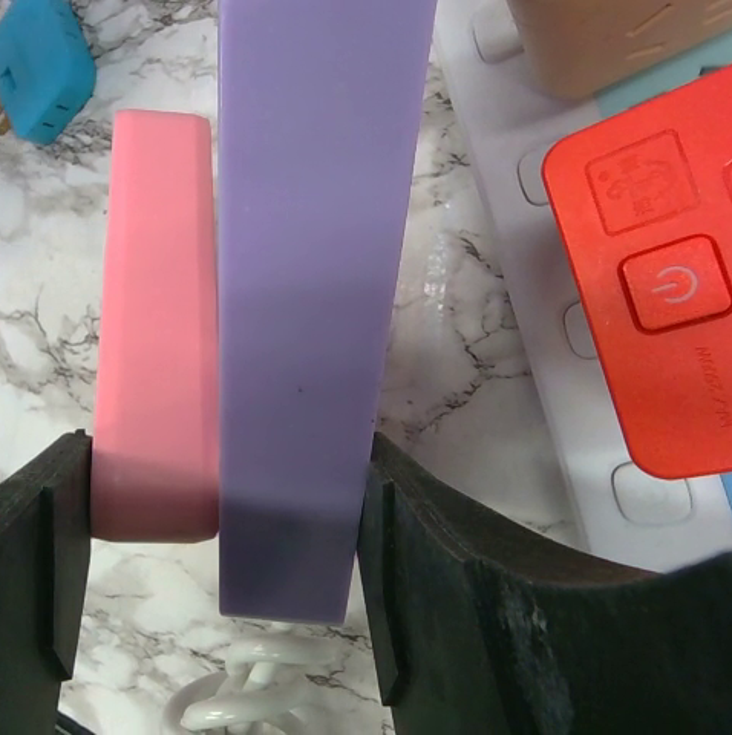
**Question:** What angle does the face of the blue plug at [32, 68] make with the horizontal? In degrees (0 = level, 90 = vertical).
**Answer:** 1°.

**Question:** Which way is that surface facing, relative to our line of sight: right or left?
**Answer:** Left.

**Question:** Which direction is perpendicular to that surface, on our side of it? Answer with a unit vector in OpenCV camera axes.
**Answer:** (-0.40, 0.03, -0.92)

